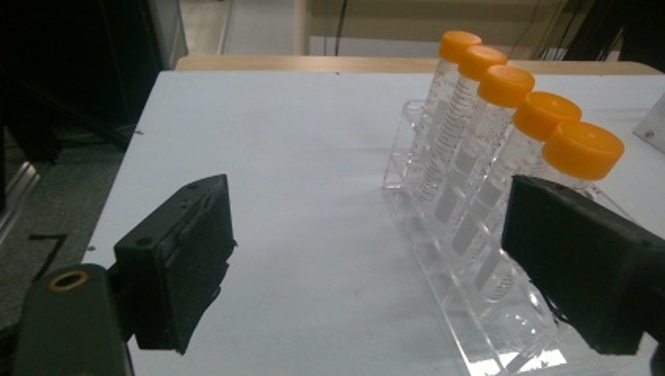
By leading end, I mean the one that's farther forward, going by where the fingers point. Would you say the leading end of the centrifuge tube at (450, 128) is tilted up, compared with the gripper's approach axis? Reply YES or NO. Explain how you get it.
Ends: lower (422, 202); upper (482, 45)
Axis, upper to lower (right, down, forward): (-0.11, 0.75, 0.65)
Fingers: (0.00, -0.30, 0.95)
Result: NO
